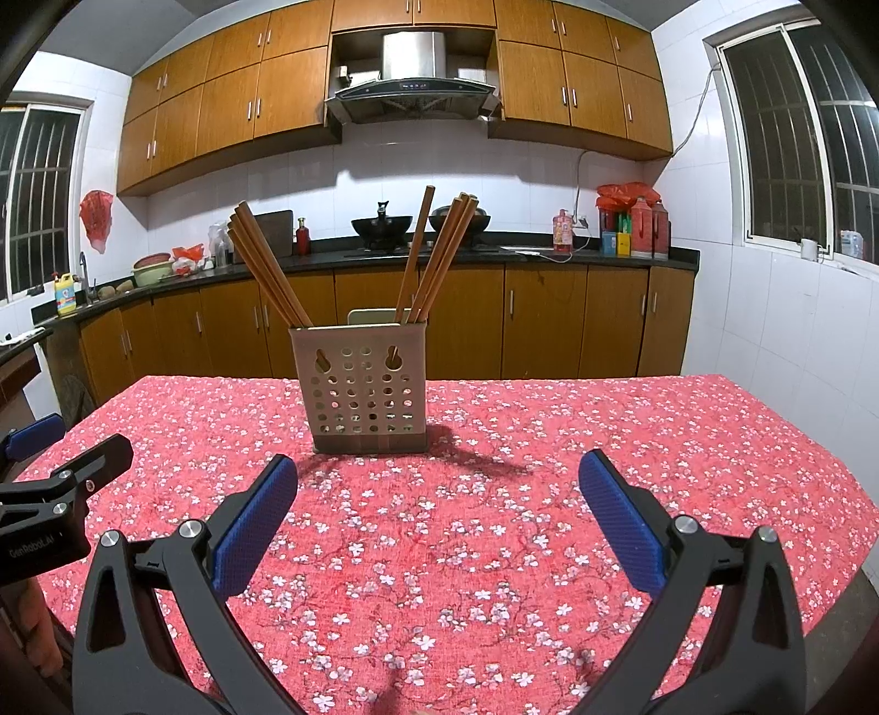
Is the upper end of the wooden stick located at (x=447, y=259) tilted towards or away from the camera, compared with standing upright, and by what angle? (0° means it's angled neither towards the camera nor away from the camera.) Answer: Towards the camera by 17 degrees.
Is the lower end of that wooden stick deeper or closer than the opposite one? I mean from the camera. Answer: Deeper.
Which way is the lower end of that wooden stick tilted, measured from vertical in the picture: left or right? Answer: Left.
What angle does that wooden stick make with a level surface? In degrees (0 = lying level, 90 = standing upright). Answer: 63 degrees.
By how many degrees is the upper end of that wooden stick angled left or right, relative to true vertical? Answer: Right by 23 degrees.
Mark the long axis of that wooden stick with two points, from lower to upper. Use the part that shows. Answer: (x=420, y=323) and (x=475, y=197)
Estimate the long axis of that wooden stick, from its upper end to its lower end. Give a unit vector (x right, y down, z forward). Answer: x=-0.36, y=0.74, z=0.56
